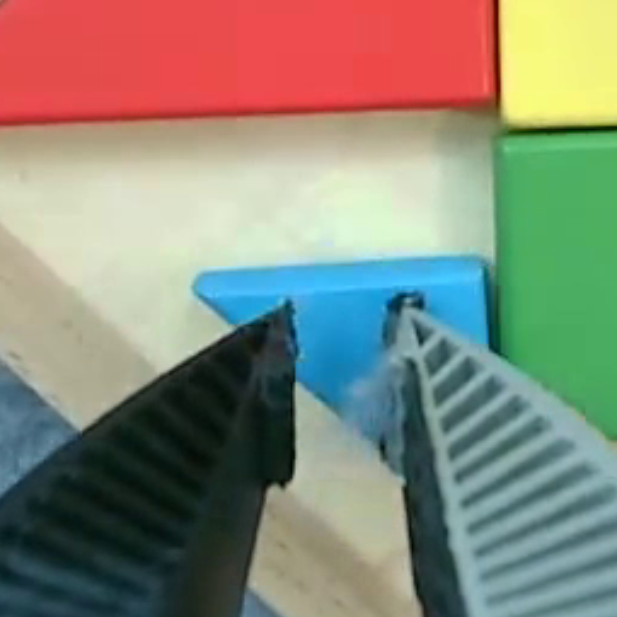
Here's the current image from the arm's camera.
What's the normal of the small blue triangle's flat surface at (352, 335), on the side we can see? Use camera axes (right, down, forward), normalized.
[-0.19, 0.40, -0.90]
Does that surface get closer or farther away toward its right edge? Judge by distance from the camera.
closer
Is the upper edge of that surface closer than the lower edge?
yes
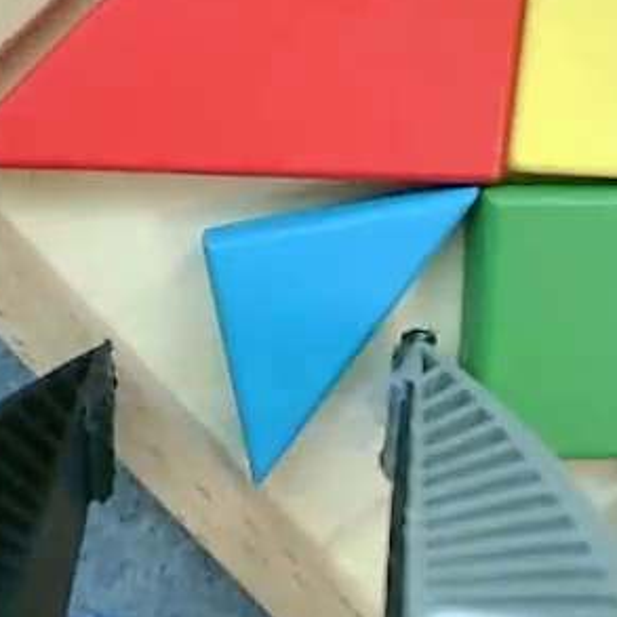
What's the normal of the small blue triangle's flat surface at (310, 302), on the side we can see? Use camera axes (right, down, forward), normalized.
[0.09, 0.30, -0.95]
